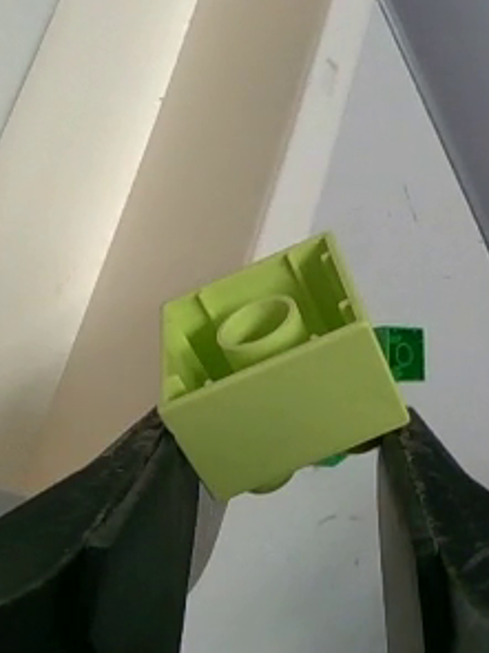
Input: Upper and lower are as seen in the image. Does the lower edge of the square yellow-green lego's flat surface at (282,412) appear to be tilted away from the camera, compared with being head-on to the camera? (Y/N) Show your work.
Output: Normal (right, down, forward): (-0.01, 0.34, -0.94)
Result: Y
